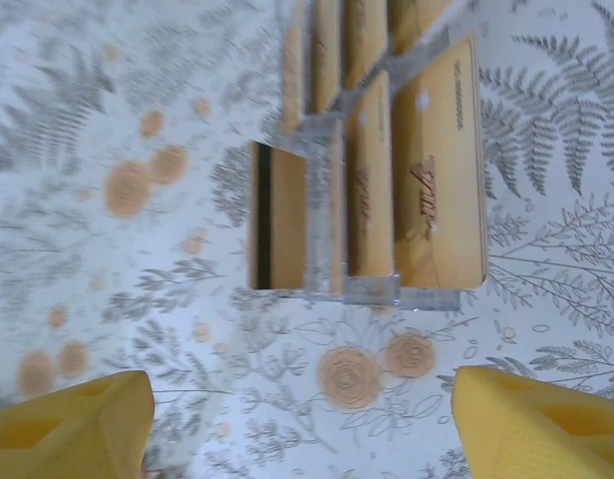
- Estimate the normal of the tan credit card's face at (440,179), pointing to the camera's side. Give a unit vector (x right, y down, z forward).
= (-0.94, -0.03, -0.33)
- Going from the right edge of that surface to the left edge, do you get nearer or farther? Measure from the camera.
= farther
